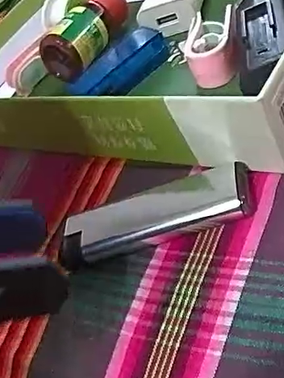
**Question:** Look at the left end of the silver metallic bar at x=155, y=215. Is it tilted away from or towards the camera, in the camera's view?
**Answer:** away from the camera

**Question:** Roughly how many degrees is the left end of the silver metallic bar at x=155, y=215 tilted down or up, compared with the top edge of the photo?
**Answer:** down by 19 deg

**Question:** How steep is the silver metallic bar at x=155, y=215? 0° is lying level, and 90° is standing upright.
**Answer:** 1 deg

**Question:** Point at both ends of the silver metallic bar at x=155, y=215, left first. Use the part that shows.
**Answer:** x=59, y=249 and x=253, y=181

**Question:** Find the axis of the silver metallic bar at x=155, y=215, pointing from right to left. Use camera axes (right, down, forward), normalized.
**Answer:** x=-0.89, y=0.31, z=0.33

